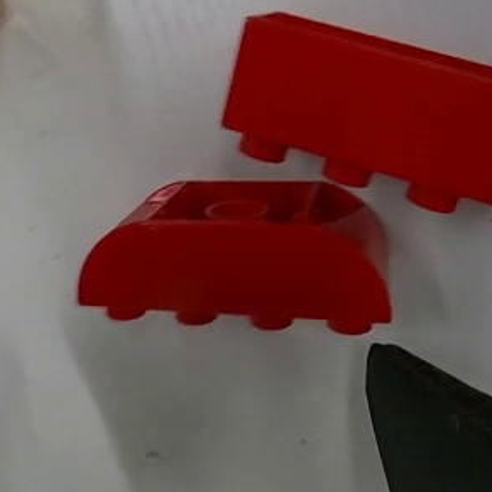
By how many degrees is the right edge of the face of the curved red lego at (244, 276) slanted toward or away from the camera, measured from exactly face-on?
toward the camera by 13 deg
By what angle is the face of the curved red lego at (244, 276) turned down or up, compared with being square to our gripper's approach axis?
up by 22 deg
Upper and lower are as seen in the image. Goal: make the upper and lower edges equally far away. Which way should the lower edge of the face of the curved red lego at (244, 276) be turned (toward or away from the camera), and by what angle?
turn it toward the camera by 28 deg
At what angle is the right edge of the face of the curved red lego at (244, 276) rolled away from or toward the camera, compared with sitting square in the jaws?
toward the camera by 15 deg
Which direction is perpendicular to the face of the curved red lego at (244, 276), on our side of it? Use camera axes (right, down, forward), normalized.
(-0.19, 0.42, -0.89)
